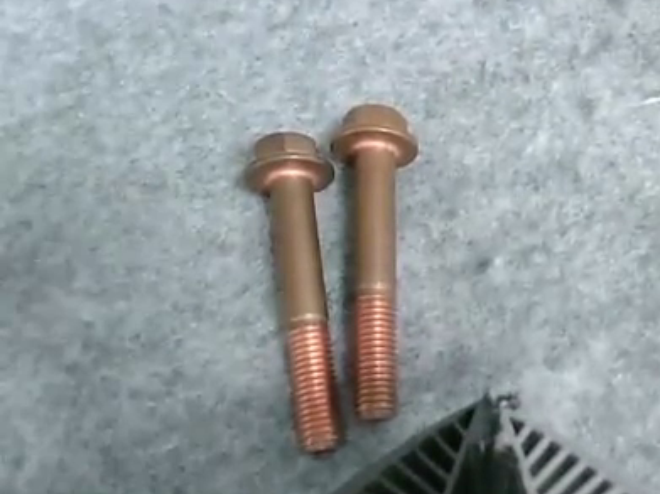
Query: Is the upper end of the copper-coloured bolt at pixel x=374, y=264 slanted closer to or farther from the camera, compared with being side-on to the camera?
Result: Farther
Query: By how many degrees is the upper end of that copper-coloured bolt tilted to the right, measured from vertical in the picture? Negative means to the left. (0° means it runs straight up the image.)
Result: 0
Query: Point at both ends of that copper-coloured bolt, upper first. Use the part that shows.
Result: x=373, y=105 and x=375, y=420
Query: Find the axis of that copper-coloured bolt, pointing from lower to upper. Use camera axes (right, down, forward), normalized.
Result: x=0.02, y=-0.93, z=0.36
